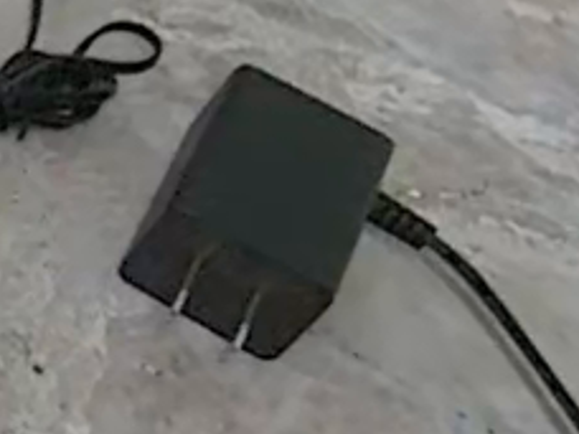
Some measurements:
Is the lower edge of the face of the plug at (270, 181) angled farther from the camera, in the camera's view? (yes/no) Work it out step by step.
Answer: Normal (right, down, forward): [0.41, -0.61, -0.67]
Result: no
